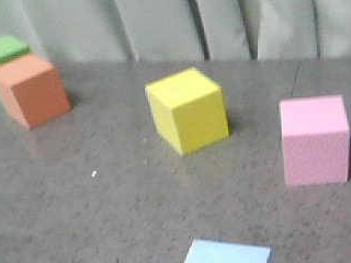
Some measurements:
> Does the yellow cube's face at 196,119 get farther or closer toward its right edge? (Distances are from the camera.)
Farther.
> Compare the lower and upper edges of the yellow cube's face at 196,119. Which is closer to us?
Upper.
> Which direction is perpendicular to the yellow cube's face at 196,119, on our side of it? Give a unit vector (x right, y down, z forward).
x=0.41, y=0.42, z=-0.81
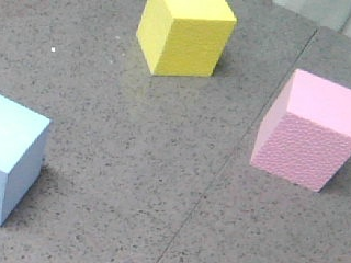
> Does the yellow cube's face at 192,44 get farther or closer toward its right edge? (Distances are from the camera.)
Farther.
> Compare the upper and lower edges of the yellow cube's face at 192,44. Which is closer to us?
Upper.
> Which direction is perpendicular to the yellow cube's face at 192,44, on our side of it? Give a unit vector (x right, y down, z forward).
x=0.27, y=0.70, z=-0.66
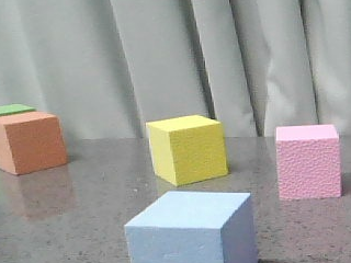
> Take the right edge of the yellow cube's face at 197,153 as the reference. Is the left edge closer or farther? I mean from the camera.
Closer.
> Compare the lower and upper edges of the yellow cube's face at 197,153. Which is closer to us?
Upper.
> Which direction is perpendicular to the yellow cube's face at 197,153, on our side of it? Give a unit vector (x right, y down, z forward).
x=0.35, y=0.16, z=-0.92
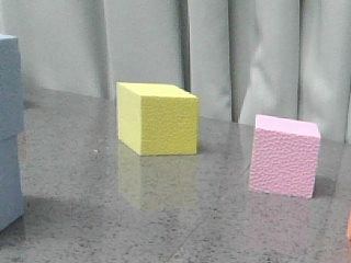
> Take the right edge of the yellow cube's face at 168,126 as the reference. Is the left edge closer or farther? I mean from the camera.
Closer.
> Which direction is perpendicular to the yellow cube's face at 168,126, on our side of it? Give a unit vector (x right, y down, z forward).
x=0.37, y=0.25, z=-0.89
